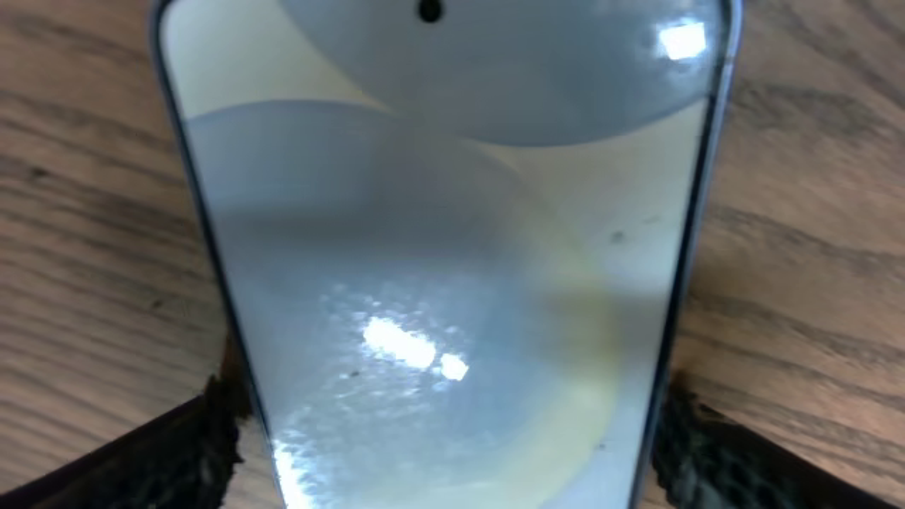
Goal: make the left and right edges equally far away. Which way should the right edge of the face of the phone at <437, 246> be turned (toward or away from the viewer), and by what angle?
turn it 6° away from the viewer
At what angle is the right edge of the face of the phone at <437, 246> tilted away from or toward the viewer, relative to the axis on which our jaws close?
3° toward
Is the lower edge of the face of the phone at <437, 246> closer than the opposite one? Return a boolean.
false
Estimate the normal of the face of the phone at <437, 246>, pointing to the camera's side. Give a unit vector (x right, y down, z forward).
x=-0.06, y=0.43, z=-0.90
